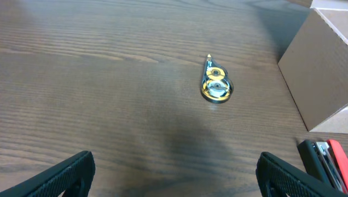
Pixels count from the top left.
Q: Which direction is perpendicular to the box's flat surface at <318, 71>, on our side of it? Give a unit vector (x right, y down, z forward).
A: x=-1.00, y=-0.04, z=0.02
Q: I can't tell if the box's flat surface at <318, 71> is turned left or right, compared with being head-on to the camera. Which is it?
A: left
